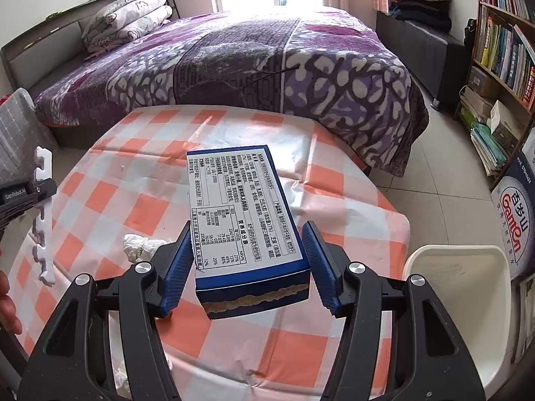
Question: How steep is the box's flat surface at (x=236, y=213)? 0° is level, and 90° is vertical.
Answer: 10°.

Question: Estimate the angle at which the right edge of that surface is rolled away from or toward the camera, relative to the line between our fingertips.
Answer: Away by 1°.

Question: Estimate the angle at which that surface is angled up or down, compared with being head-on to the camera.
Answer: Up by 26°.

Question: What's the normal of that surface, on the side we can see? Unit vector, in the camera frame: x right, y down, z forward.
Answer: (0.09, -0.48, -0.87)

